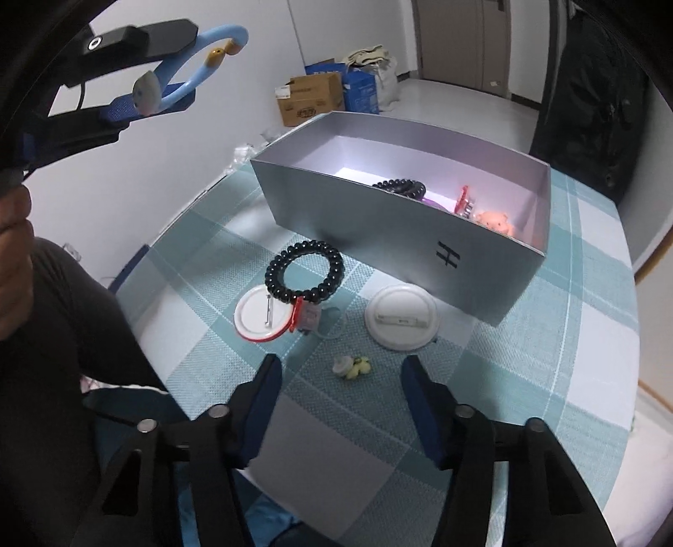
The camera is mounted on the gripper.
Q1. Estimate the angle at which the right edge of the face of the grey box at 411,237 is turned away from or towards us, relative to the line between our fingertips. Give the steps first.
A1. Normal (right, down, forward): (-0.59, 0.70, -0.41)
Line between the fingertips: (1.00, 0.00, -0.02)
Result: 35 deg towards us

